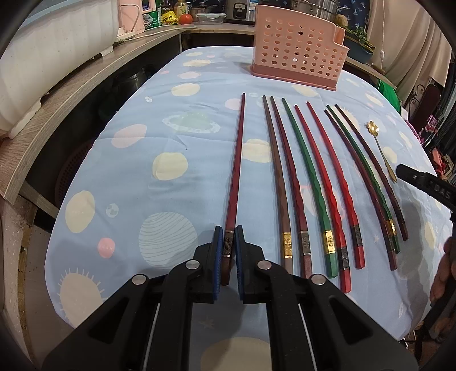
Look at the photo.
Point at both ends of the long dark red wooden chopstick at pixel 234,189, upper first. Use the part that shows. 243,93 and 223,285
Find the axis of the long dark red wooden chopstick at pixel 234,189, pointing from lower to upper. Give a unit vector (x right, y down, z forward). x=0.11, y=-0.84, z=0.53
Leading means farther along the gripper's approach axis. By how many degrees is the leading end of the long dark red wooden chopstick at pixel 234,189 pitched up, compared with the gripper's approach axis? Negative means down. 43
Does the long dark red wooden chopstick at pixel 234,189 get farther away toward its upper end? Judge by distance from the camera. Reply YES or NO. YES
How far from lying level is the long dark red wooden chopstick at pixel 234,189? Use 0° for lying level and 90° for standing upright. 0°
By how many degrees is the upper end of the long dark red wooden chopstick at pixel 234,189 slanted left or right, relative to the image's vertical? right by 6°
